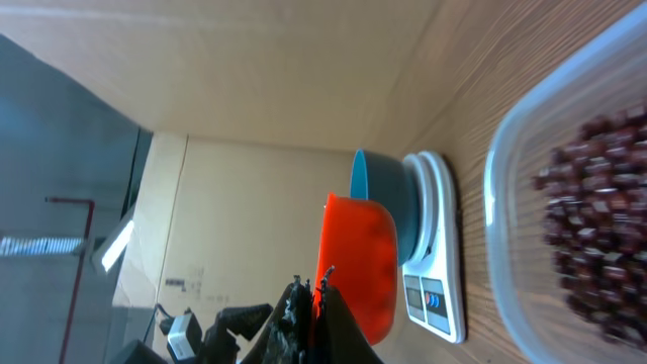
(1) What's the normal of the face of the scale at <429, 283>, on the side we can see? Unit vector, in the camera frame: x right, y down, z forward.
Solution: (-1.00, 0.03, -0.07)
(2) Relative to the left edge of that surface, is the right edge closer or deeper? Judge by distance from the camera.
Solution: Closer.
